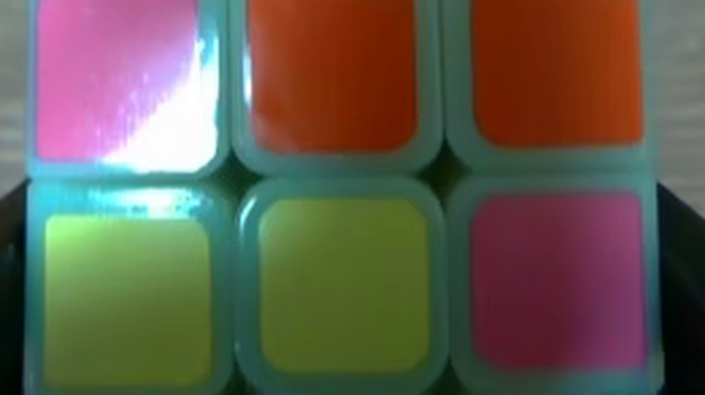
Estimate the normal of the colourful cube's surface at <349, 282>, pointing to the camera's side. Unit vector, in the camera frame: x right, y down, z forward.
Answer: (-0.01, 0.24, -0.97)
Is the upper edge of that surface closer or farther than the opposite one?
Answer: closer
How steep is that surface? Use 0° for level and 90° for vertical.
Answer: 3 degrees
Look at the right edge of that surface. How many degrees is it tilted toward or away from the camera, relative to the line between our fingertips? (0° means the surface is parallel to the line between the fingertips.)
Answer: 1 degree toward
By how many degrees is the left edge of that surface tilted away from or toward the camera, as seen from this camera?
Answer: 1 degree away
